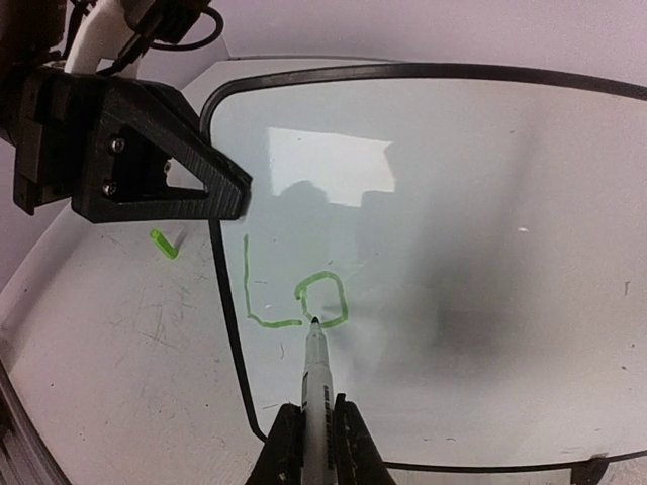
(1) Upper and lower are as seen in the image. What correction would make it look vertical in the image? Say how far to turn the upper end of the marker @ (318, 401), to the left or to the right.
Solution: turn it right by 1°
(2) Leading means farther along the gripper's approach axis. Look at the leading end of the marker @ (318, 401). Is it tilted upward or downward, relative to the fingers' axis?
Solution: down
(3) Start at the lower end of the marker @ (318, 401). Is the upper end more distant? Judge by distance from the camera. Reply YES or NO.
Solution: YES
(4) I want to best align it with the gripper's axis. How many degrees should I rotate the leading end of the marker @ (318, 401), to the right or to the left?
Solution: 0°
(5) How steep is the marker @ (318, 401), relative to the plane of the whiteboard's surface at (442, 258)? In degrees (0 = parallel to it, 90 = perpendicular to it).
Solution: 71°
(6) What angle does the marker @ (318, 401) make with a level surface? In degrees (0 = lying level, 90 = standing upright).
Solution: 40°
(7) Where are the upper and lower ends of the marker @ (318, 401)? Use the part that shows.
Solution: (317, 317) and (319, 484)
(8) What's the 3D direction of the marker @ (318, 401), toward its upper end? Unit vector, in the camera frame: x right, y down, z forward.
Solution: [-0.02, -0.21, 0.98]
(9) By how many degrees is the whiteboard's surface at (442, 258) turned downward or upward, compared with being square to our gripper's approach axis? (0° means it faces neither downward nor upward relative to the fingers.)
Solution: up by 5°
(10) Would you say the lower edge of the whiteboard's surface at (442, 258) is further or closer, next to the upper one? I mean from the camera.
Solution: further
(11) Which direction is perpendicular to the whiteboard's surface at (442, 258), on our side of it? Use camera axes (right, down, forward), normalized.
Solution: [-0.26, 0.34, -0.90]
